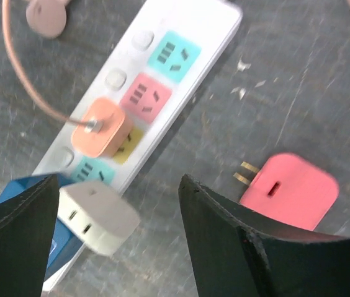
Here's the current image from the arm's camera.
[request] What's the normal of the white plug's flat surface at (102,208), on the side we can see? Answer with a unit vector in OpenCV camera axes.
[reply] [0.61, -0.79, -0.09]
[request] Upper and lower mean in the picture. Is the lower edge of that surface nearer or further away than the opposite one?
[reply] Nearer.
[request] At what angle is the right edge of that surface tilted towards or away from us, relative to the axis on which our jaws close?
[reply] Away from us by 35°.
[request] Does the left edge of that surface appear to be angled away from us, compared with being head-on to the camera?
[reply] No.
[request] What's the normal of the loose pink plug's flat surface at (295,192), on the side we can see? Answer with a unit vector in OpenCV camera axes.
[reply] [-0.03, -0.05, -1.00]
